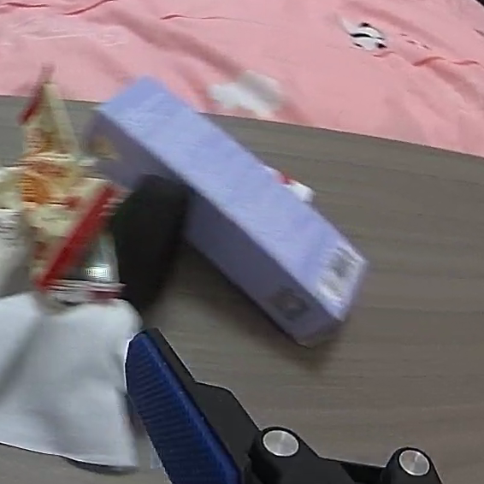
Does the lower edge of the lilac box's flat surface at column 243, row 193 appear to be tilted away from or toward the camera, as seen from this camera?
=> toward
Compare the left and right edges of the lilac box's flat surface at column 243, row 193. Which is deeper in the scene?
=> right
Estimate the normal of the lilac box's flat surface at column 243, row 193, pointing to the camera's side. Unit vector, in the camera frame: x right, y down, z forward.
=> [0.47, -0.49, -0.74]
